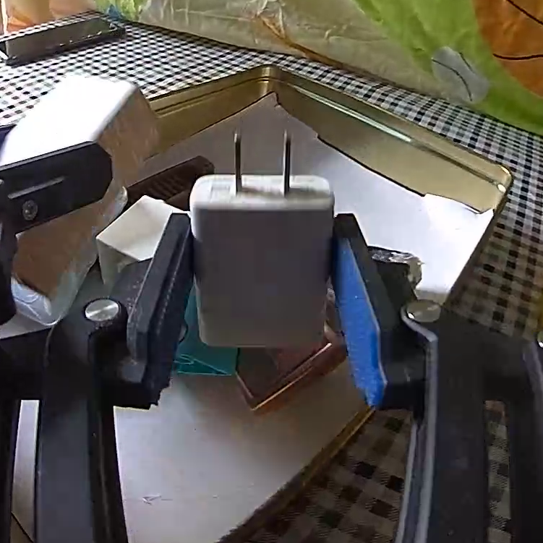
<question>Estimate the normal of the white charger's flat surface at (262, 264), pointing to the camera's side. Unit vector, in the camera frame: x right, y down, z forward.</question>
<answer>[0.03, 0.37, -0.93]</answer>
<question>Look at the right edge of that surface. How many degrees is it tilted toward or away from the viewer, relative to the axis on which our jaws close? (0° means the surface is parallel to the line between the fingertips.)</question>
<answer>0 deg</answer>
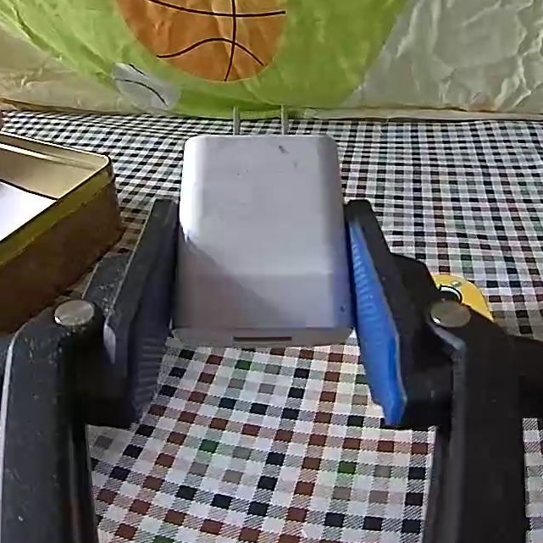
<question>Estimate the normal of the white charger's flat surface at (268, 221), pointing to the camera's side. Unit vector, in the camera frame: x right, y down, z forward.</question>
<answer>[0.01, -0.32, -0.95]</answer>
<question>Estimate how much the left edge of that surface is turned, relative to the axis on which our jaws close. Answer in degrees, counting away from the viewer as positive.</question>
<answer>1</answer>
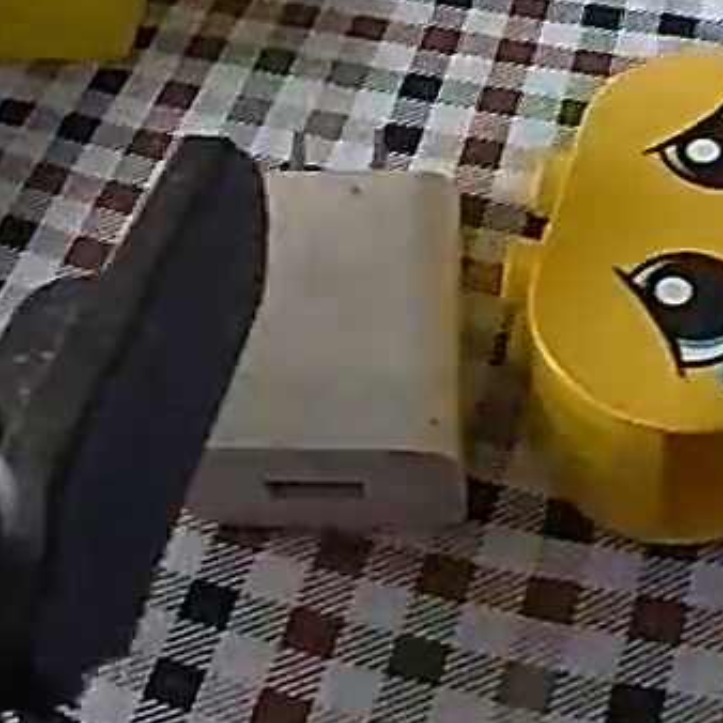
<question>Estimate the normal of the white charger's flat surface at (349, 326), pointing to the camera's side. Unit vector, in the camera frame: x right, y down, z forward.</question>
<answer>[-0.10, -0.56, -0.82]</answer>
